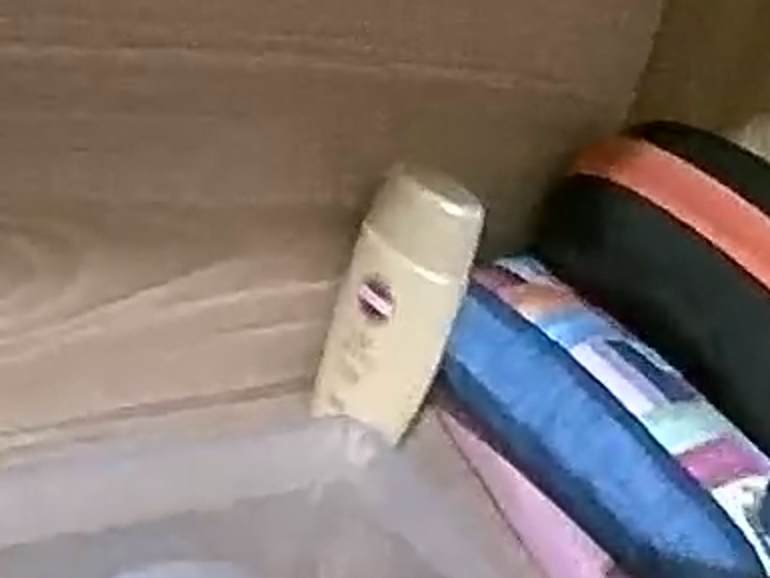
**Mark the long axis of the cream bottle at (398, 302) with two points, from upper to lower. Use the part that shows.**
(438, 172) and (354, 431)

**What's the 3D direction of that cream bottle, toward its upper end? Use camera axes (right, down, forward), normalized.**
(0.29, -0.88, -0.39)

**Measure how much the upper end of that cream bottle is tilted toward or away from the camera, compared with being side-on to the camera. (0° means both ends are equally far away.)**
23° toward

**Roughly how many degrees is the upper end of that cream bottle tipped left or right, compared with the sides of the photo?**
18° right

